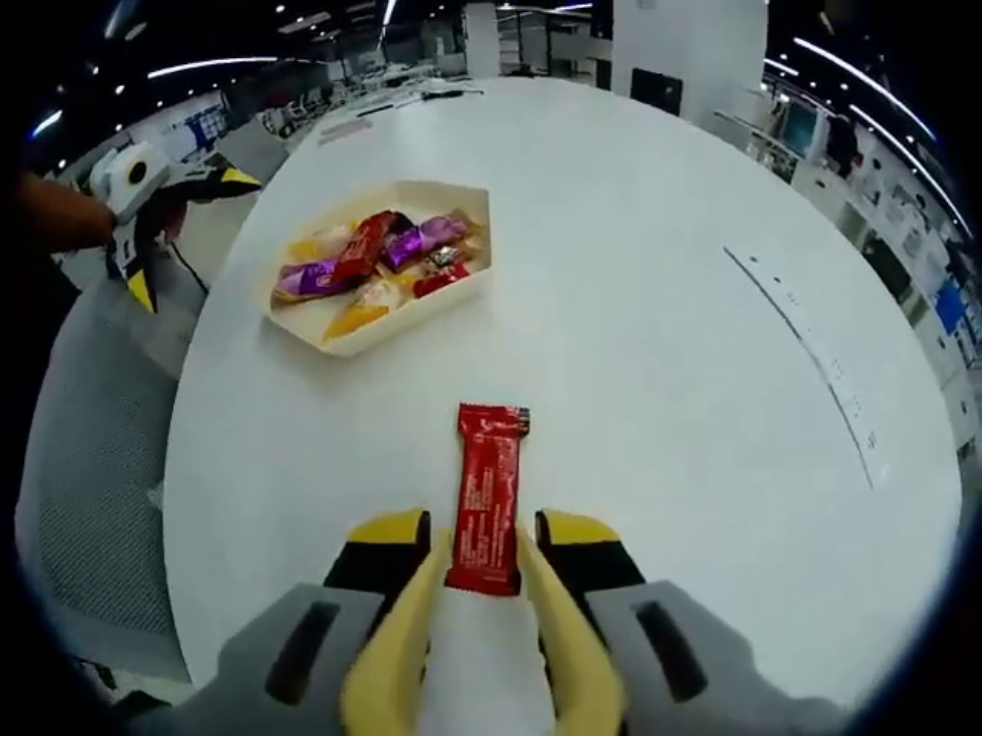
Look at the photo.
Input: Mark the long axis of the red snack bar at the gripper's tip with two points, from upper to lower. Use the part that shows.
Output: 492,404 and 482,595
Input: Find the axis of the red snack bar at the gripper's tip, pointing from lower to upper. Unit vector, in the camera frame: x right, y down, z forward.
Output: [0.04, -0.86, 0.51]
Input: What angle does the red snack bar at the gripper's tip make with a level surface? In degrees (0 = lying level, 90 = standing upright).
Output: 2°
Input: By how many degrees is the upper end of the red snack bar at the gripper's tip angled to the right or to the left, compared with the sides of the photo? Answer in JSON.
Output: {"direction": "right", "degrees": 3}
